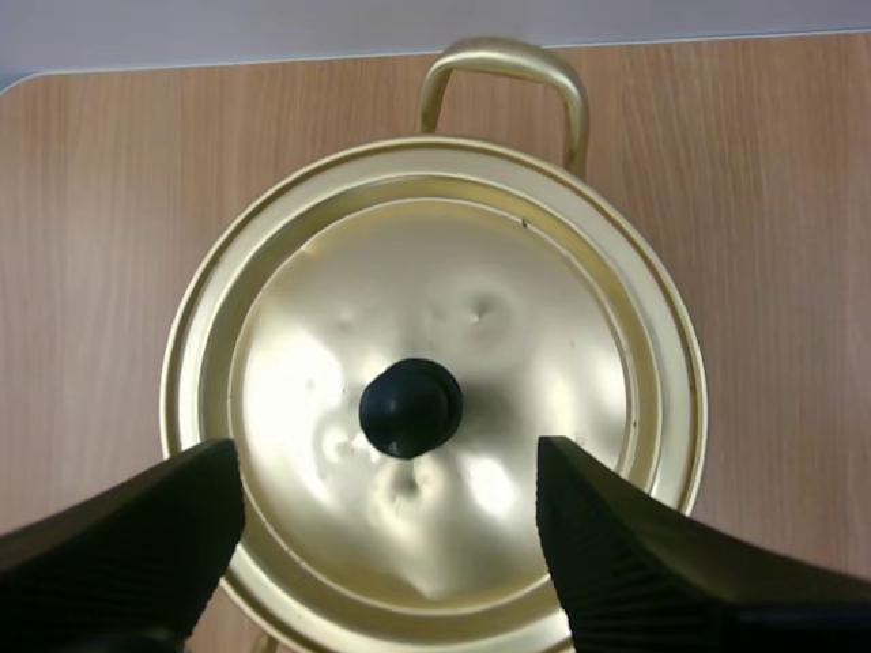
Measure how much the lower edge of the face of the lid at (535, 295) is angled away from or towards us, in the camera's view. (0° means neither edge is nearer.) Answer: 5° towards
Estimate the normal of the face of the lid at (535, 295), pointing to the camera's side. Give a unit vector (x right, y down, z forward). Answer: (-0.15, -0.03, -0.99)
